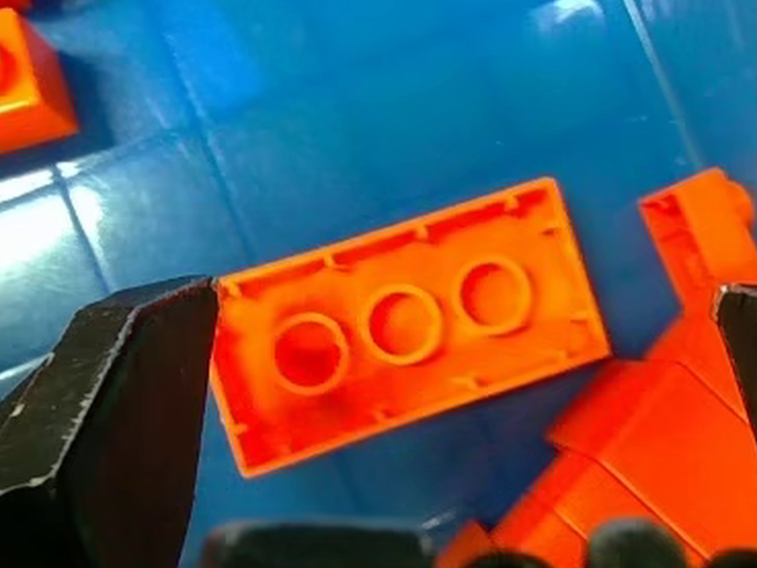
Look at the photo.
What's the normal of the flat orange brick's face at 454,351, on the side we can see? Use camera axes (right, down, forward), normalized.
(0.02, -0.23, -0.97)
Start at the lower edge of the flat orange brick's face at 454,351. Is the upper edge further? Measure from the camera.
yes
